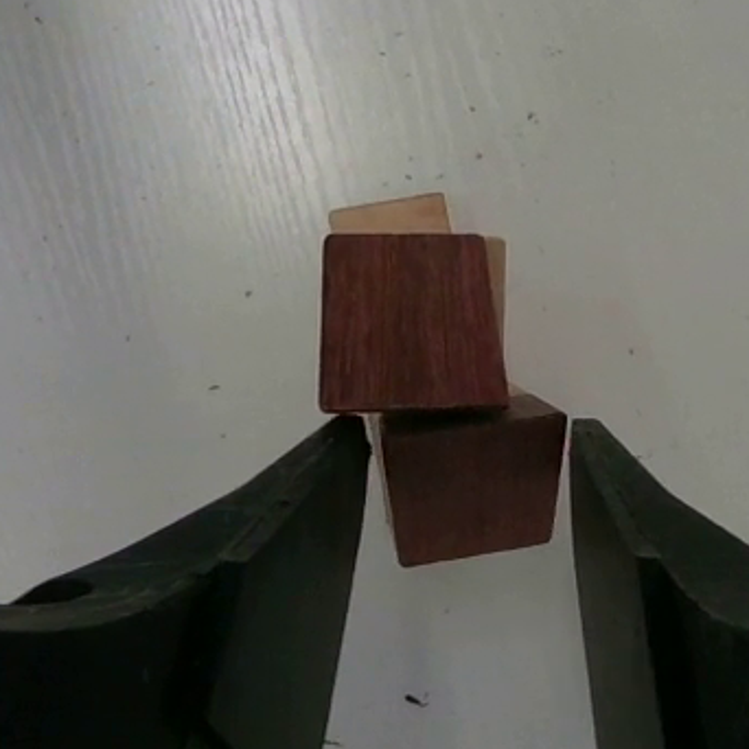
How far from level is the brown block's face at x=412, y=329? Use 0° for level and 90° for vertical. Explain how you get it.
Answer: Normal (right, down, forward): [0.06, -0.33, -0.94]
Up: [0.01, 0.10, -1.00]
Result: 25 deg.
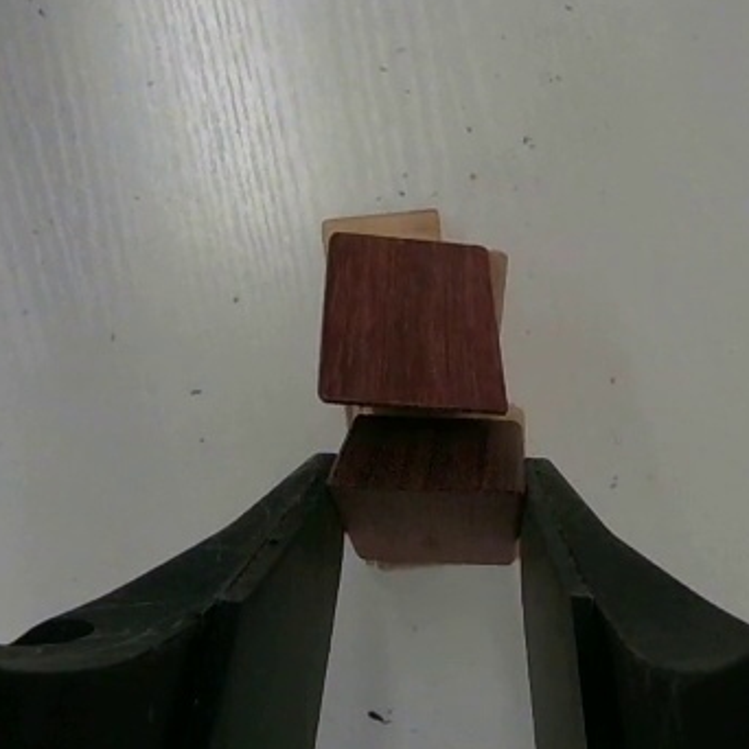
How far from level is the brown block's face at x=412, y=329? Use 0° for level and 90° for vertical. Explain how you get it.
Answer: Normal (right, down, forward): [0.08, -0.48, -0.87]
Up: [0.05, 0.06, -1.00]
Result: 32 deg.
